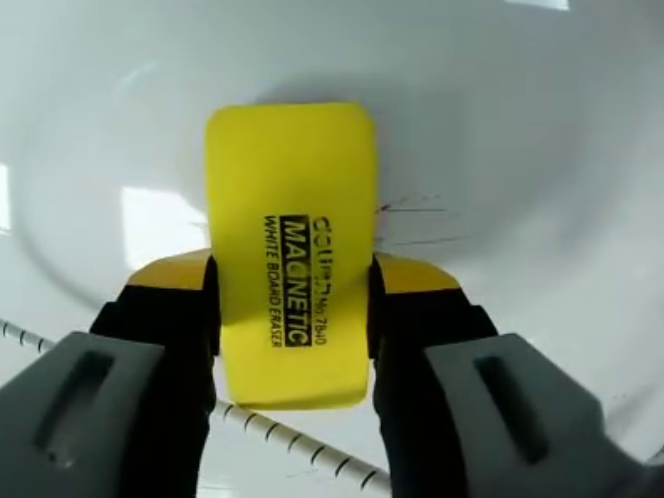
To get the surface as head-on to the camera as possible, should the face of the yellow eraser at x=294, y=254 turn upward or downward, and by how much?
turn it up by 18 degrees
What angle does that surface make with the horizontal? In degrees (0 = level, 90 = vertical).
6 degrees
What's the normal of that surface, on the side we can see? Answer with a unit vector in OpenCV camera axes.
[0.11, 0.29, -0.95]
